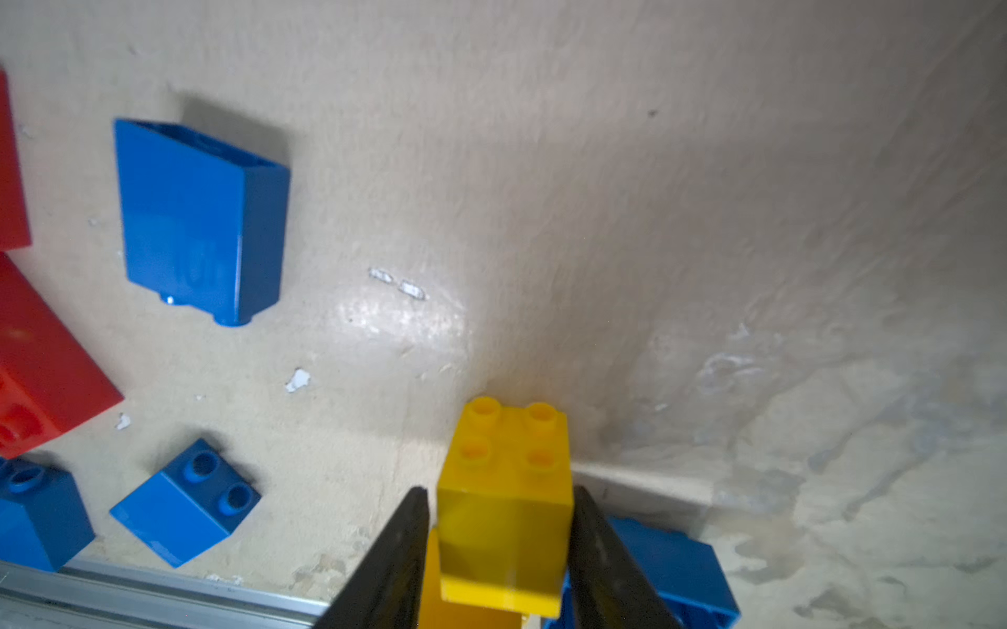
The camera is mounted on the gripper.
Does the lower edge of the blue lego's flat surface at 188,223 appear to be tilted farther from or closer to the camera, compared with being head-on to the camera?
Farther.

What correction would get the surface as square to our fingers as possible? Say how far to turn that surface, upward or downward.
Turn it 5 degrees down.

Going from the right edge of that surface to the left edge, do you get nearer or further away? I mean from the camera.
Further away.

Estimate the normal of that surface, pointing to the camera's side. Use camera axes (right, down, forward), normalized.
x=-0.13, y=0.38, z=-0.92

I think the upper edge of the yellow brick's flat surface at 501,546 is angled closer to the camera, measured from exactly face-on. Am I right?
Yes.

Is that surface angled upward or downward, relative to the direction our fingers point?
Up.

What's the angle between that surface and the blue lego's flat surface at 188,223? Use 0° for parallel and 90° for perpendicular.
8 degrees.

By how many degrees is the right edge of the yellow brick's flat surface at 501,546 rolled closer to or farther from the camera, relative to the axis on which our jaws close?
6 degrees closer.

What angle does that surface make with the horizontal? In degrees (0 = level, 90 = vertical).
8 degrees.

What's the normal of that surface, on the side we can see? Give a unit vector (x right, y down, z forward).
x=-0.07, y=0.25, z=-0.96

